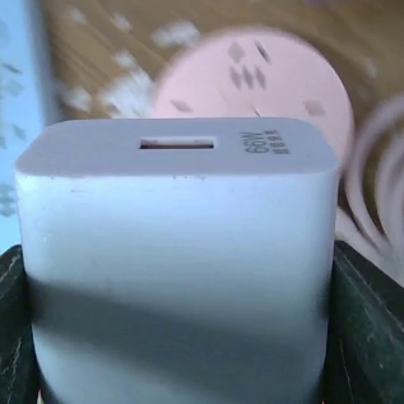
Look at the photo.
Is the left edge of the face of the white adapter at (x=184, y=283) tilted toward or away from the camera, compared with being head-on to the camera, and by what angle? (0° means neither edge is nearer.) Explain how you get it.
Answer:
Normal (right, down, forward): (-0.01, 0.42, -0.91)
Result: 3 degrees away
